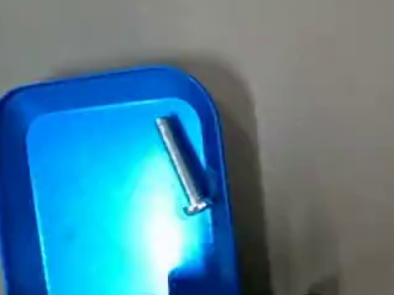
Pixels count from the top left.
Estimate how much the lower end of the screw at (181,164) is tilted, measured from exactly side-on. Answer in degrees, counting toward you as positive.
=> 6
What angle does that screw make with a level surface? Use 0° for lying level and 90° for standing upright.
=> 3 deg
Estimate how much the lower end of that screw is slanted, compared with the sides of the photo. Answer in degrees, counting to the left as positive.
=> -22
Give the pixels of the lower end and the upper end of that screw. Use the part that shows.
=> (200,211) and (161,116)
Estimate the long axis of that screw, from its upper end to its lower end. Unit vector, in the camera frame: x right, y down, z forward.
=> x=0.38, y=0.92, z=-0.13
